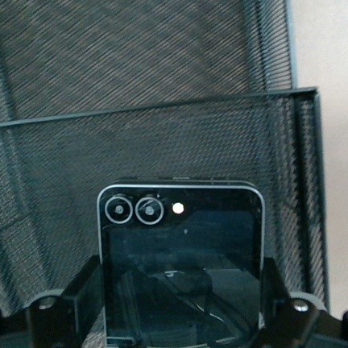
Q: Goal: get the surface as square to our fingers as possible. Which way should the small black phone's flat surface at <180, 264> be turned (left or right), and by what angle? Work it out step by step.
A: Normal (right, down, forward): [-0.10, 0.18, -0.98]
Fingers: [0.09, -0.17, 0.98]
Result: 0 degrees.
